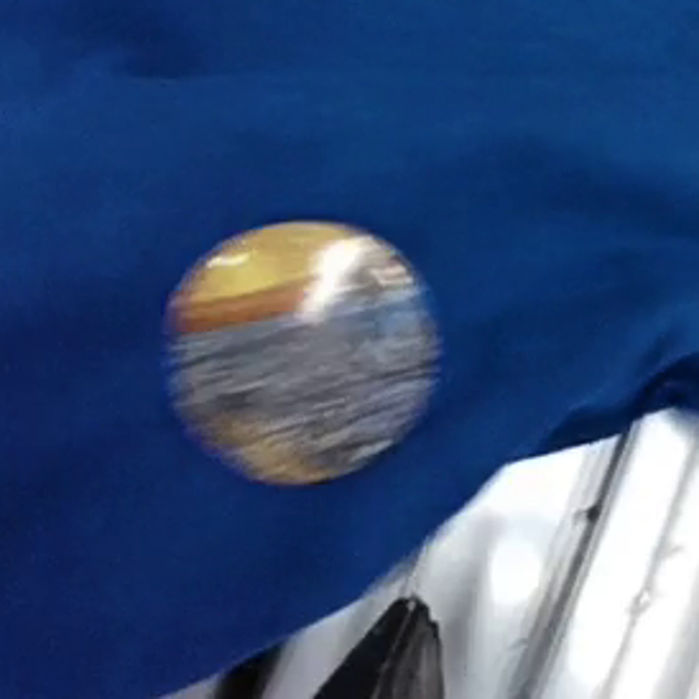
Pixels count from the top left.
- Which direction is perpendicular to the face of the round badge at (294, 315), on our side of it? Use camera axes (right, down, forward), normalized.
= (-0.21, -0.13, -0.97)
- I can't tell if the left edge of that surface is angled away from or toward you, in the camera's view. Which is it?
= Away from me.
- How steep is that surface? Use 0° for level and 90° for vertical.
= 14°.
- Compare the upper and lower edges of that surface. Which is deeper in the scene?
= The upper edge.
